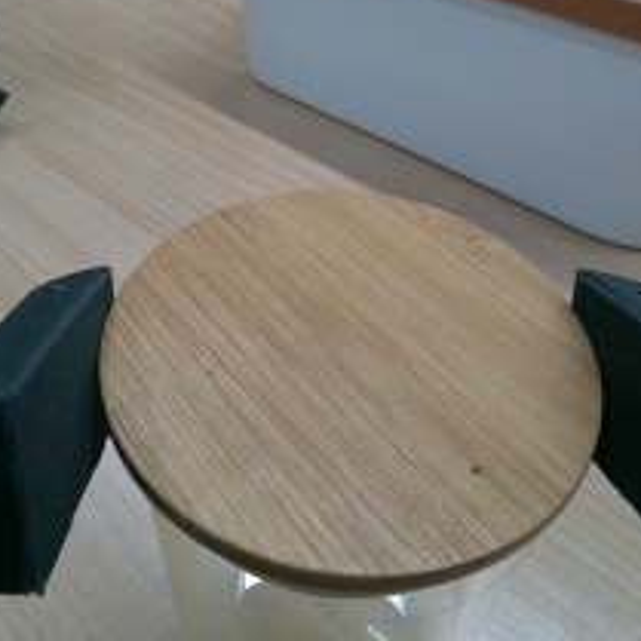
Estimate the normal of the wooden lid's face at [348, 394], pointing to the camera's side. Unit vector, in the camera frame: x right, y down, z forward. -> [0.04, -0.68, -0.73]
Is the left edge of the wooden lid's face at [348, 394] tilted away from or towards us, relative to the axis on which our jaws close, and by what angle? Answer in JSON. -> {"direction": "away", "degrees": 1}
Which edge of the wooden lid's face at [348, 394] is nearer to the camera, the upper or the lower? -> lower
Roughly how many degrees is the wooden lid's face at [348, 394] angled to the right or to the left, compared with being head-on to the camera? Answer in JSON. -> {"direction": "right", "degrees": 5}
